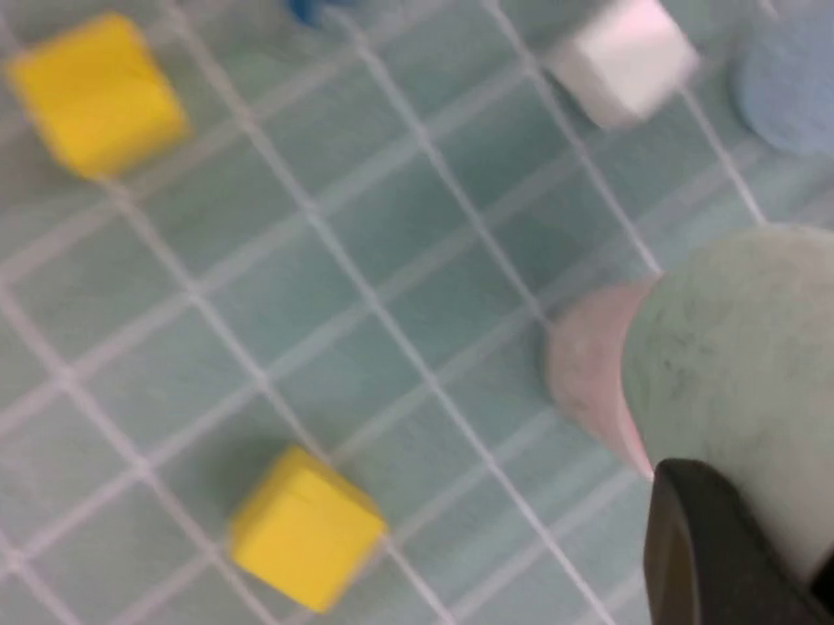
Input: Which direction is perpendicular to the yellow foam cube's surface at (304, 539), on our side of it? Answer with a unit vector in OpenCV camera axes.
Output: x=0.24, y=0.03, z=-0.97
